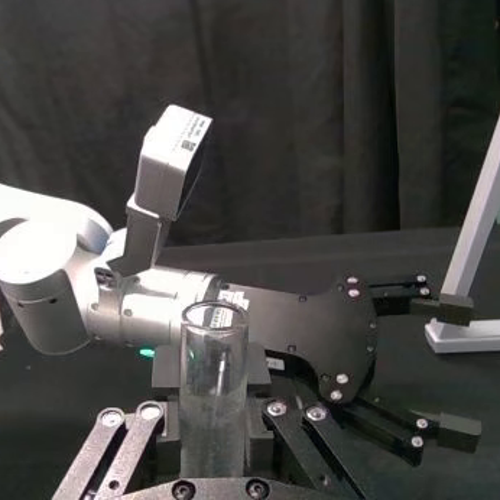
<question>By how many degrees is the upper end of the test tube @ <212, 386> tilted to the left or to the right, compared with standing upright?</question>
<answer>6 degrees to the right</answer>
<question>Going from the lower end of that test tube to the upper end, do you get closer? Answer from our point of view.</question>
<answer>Yes</answer>
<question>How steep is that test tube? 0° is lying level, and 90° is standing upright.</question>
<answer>71 degrees</answer>
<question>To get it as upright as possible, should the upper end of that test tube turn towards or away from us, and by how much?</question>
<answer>Turn it 18 degrees towards us</answer>
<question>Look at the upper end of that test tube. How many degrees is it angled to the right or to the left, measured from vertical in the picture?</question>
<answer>1 degree to the left</answer>
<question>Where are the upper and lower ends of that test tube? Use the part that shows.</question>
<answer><211, 302> and <214, 478></answer>
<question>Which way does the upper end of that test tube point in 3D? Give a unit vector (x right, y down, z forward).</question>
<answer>[-0.01, -0.99, -0.13]</answer>
